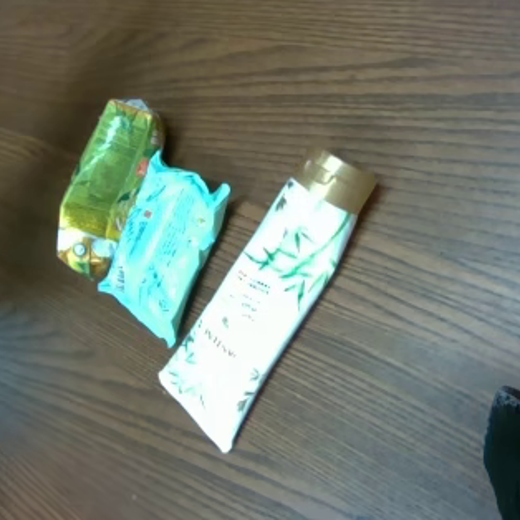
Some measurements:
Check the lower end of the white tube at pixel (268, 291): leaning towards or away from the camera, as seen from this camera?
Away from the camera

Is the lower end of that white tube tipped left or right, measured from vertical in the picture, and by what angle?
Left by 32°

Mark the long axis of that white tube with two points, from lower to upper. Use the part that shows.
(185, 426) and (347, 161)

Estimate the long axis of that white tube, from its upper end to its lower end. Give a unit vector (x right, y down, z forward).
(-0.49, 0.82, 0.30)

